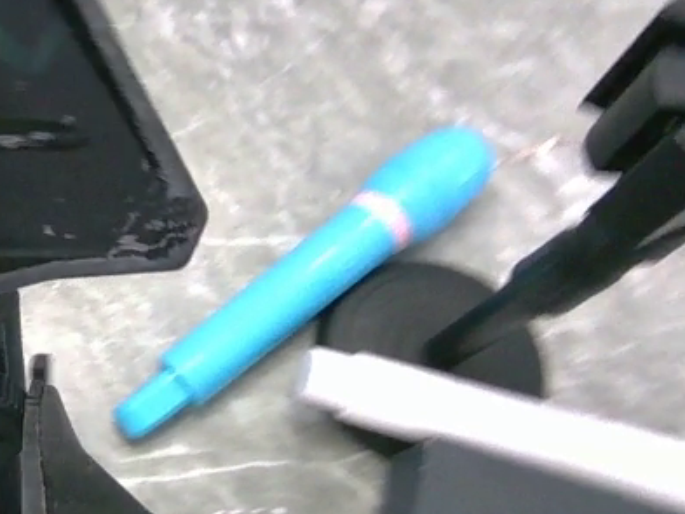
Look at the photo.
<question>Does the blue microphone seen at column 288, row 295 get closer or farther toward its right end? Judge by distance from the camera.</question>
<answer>Farther</answer>
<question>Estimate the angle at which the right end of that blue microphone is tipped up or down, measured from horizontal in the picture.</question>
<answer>Up by 38 degrees</answer>
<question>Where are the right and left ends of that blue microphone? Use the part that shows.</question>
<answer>column 485, row 141 and column 119, row 427</answer>
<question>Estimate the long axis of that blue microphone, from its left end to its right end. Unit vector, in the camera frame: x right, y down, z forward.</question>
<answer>(0.69, -0.59, 0.42)</answer>
